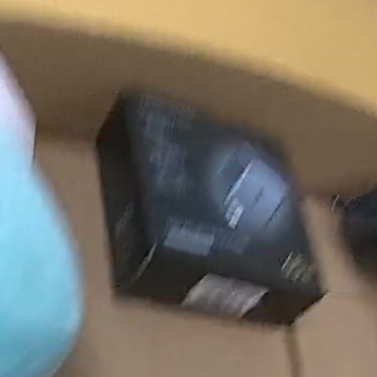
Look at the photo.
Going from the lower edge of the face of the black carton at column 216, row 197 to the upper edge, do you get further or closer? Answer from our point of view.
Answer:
further
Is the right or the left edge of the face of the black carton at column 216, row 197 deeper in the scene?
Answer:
right
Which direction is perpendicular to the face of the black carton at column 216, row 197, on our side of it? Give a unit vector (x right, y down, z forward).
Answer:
[0.52, -0.55, -0.66]
